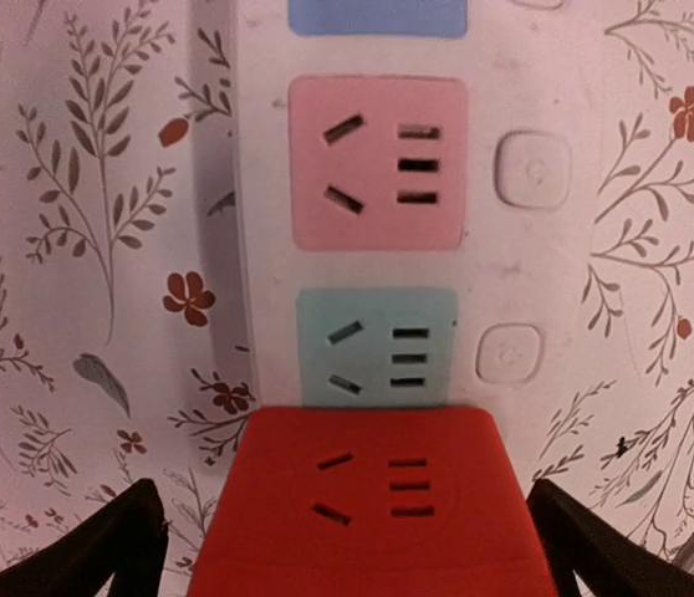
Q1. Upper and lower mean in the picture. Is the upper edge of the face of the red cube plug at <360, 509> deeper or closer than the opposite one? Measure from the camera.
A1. Deeper.

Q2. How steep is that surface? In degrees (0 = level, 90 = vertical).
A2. 88°.

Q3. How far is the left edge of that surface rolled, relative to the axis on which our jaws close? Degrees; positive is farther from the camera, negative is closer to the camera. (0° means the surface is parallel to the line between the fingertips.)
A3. 0

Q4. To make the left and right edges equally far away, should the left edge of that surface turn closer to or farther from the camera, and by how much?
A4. Turn it farther from the camera by 2°.

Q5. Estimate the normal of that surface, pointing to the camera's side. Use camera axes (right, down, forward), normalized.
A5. [0.01, -0.92, -0.40]

